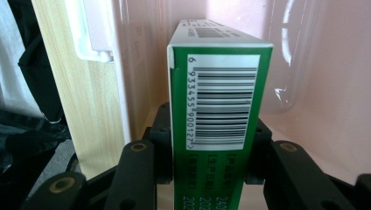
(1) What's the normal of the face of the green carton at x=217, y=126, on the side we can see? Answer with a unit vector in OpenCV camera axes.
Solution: [0.04, 0.39, -0.92]
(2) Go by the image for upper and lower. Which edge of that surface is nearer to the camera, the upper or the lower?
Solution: the upper edge
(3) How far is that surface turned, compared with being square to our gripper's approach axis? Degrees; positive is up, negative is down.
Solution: -5
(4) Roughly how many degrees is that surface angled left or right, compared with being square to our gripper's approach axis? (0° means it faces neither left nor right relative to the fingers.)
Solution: 2° right
